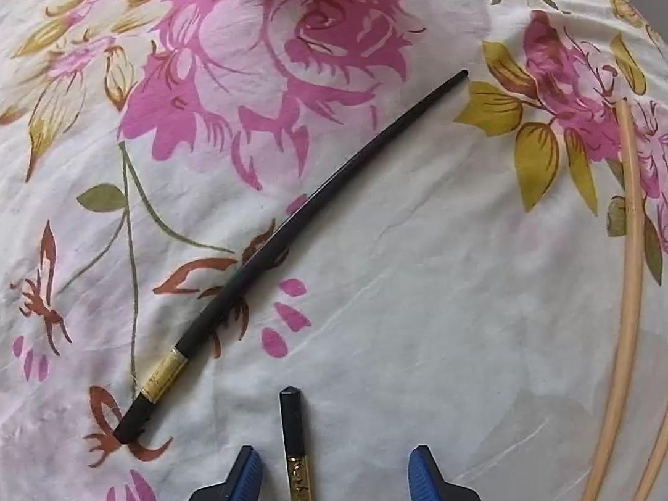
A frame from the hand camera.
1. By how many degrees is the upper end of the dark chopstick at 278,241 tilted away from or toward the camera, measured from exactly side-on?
away from the camera by 13 deg
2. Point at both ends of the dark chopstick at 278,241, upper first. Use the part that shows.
466,71 and 118,440
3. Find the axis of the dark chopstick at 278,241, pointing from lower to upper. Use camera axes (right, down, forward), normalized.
[0.66, -0.72, 0.22]
